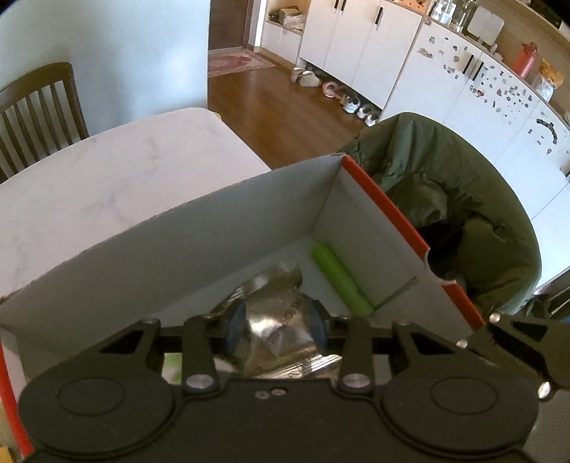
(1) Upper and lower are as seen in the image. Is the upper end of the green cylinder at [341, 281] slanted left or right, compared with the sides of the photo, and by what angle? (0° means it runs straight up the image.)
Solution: 34 degrees left.
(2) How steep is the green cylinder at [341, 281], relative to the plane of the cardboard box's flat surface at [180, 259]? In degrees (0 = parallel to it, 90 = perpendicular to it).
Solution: 85 degrees.
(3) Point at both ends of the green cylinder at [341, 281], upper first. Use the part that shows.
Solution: [315, 244] and [366, 318]
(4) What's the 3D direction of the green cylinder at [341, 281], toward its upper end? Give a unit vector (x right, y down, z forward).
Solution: [-0.52, -0.77, 0.38]
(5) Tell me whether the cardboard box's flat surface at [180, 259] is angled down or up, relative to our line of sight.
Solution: Down.
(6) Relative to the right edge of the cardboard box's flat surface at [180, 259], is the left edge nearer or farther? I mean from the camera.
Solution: Nearer.
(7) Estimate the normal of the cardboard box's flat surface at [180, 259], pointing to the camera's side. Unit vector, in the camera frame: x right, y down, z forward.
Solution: [0.56, 0.71, -0.42]
